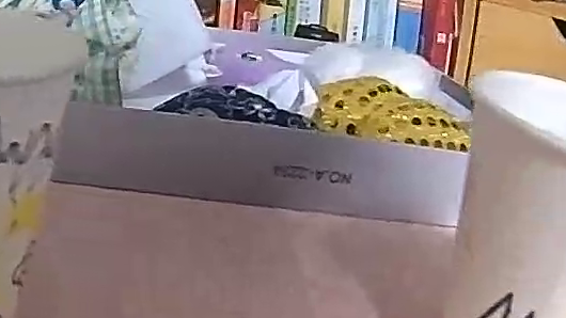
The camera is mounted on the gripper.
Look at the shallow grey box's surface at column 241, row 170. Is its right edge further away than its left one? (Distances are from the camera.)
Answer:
Yes
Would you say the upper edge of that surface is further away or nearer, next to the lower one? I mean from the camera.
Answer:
Nearer
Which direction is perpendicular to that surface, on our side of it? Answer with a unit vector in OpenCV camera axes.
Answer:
x=0.22, y=0.36, z=-0.91
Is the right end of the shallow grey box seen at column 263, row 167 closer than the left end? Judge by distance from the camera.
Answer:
No
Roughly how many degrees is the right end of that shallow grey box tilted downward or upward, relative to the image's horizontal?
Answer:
8° downward
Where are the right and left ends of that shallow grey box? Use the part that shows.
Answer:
column 462, row 196 and column 58, row 139
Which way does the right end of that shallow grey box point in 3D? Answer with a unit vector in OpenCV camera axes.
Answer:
x=0.95, y=0.13, z=0.28
